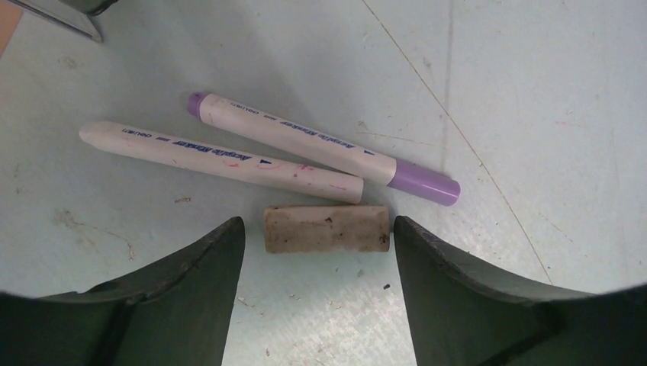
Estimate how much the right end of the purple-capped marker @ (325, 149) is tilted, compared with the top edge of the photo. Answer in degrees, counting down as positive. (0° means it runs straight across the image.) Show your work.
Ends: right (458, 196); left (188, 101)
Result: 19
